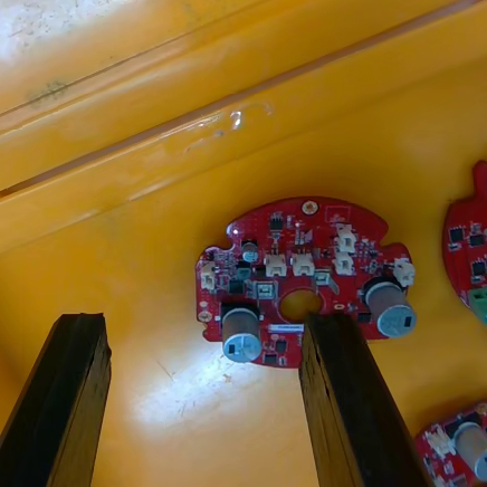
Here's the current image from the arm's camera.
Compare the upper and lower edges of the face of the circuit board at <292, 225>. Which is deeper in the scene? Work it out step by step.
Normal (right, down, forward): [0.06, 0.53, -0.84]
Result: Lower.
